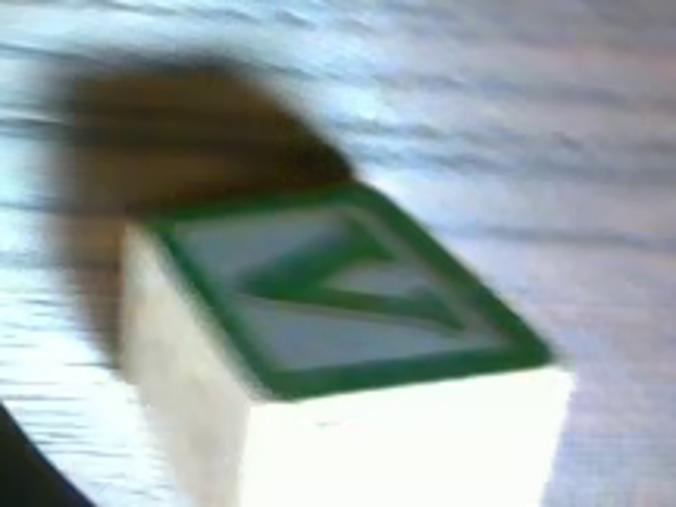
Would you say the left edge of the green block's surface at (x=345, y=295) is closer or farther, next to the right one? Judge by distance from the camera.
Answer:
closer
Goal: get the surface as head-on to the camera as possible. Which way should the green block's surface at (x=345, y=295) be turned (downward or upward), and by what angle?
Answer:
turn it 46 degrees down
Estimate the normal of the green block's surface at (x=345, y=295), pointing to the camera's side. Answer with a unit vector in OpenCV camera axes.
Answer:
x=0.18, y=-0.73, z=-0.66
